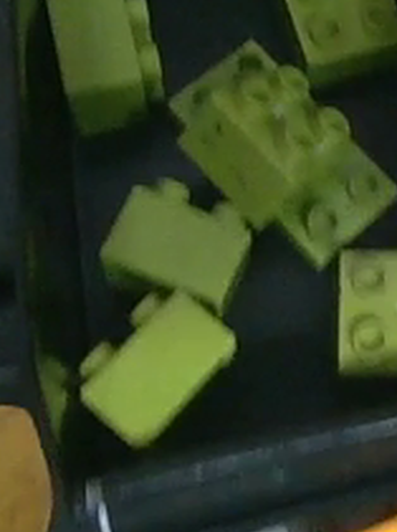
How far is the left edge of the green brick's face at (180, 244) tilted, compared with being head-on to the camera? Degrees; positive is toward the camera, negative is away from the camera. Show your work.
Normal (right, down, forward): [-0.01, -0.21, -0.98]
Result: -2

